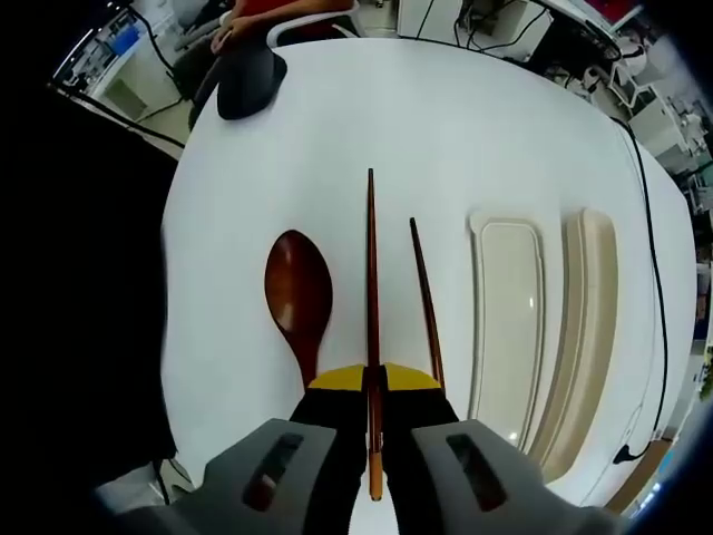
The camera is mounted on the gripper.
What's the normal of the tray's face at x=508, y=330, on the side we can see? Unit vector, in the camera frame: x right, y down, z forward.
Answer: x=-0.08, y=-0.11, z=-0.99
